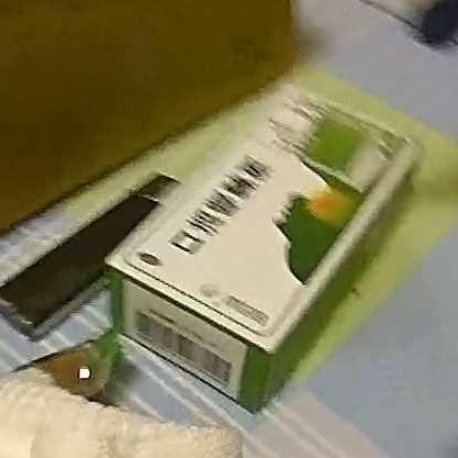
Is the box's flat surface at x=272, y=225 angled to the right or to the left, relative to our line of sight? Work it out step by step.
Normal (right, down, forward): [0.09, -0.71, -0.70]
Result: right
